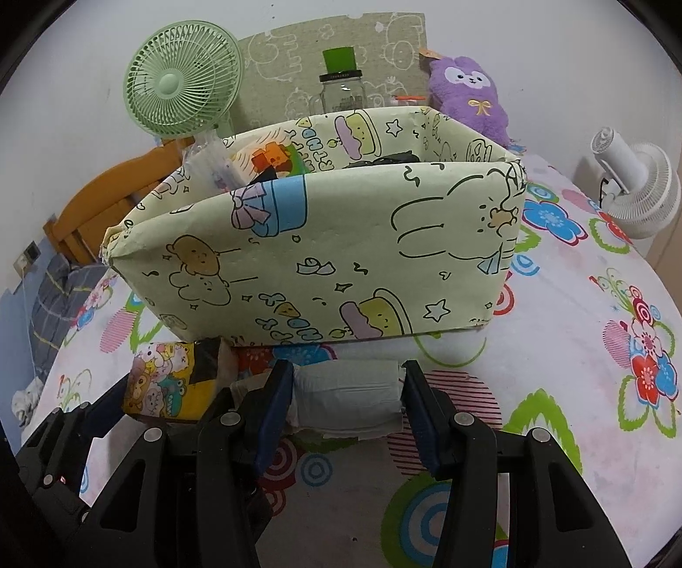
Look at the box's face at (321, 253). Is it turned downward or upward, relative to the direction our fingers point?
down
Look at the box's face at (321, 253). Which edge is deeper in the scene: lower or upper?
lower
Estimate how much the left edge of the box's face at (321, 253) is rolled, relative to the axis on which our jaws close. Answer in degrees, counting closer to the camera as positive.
1
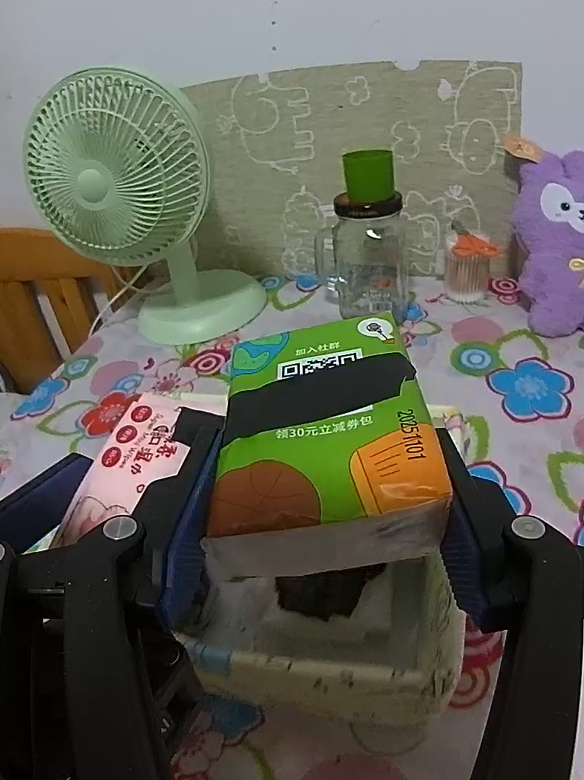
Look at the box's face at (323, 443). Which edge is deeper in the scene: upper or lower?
upper
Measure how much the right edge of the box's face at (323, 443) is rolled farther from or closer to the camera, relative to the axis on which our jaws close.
closer by 12°
